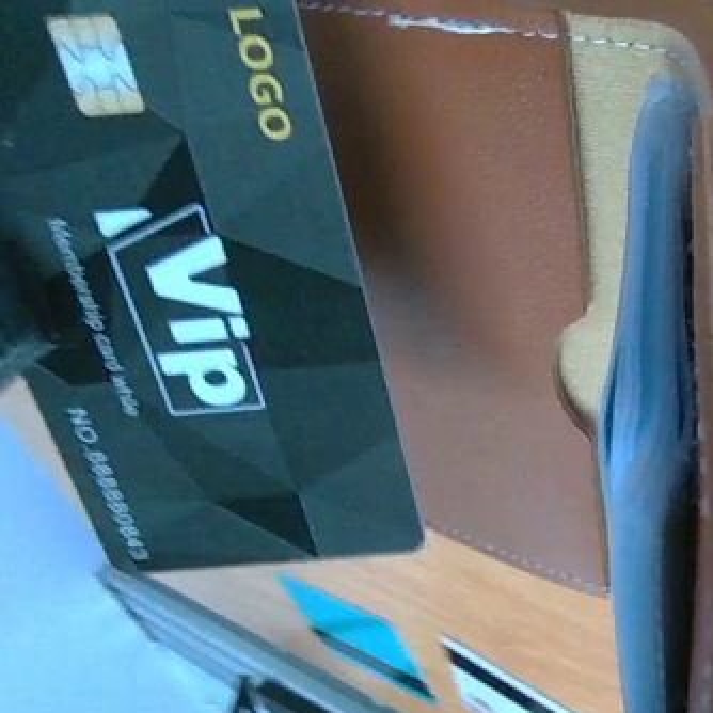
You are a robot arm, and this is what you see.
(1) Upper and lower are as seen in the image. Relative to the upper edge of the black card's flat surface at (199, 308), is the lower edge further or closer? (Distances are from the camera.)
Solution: Further
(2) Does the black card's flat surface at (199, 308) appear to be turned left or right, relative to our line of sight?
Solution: Left
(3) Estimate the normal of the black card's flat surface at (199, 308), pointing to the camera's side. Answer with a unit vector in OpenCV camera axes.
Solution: x=-0.24, y=0.31, z=-0.92
